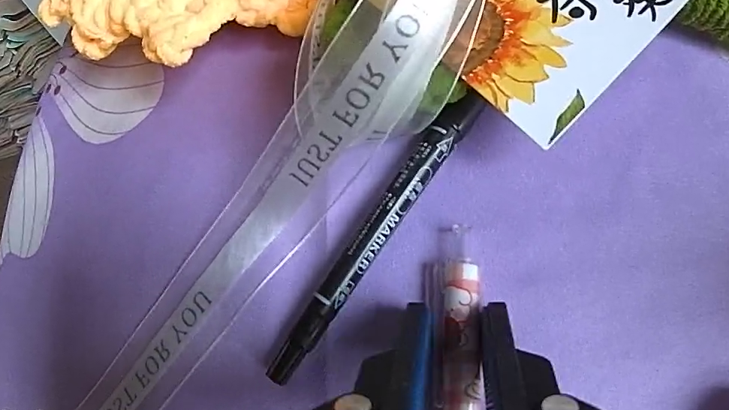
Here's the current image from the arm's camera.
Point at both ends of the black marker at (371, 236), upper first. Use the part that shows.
(473, 92) and (275, 383)
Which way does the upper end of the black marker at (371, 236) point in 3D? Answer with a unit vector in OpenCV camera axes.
[0.57, -0.80, 0.18]
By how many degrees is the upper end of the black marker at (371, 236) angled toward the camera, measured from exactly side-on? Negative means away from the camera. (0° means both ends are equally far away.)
-9
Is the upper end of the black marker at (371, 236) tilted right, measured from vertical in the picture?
Yes.
